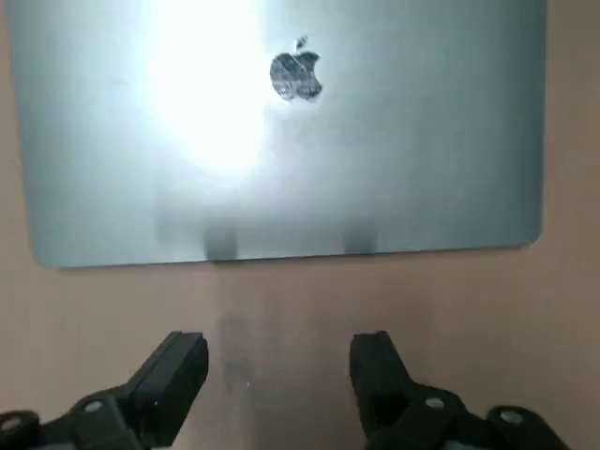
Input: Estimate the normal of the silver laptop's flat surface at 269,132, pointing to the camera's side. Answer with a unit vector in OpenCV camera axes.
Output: x=0.05, y=0.10, z=-0.99
